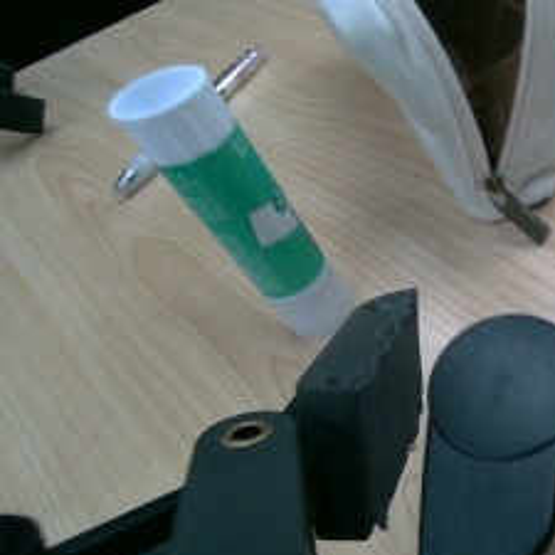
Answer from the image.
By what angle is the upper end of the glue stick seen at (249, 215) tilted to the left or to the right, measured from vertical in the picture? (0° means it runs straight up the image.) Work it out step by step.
Ends: upper (144, 75); lower (337, 330)
Result: To the left by 37 degrees.

